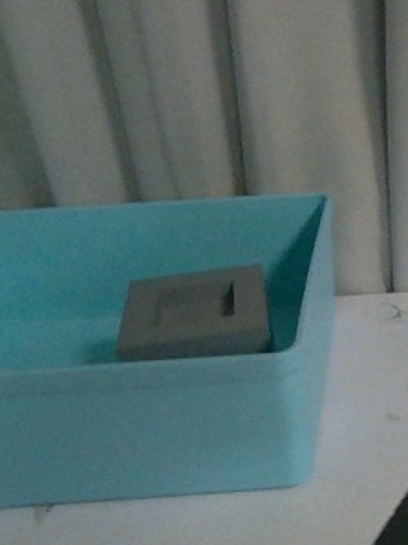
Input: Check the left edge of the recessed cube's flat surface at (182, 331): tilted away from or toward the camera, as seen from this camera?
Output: Away
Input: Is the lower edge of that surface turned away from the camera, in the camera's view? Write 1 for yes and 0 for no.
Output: 0
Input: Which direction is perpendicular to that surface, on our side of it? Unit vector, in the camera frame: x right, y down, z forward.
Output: [-0.17, -0.88, -0.45]
